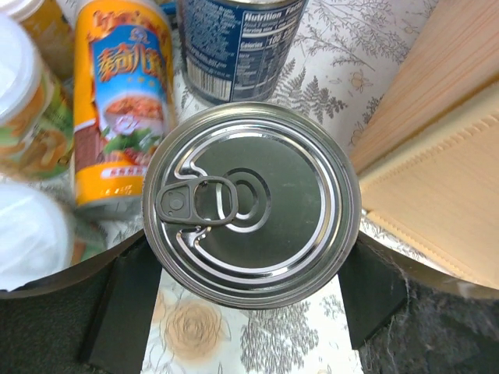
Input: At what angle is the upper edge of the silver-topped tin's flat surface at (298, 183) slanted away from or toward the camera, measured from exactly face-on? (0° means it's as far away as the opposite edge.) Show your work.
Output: Normal (right, down, forward): (0.02, -0.20, -0.98)
Result: away by 12°
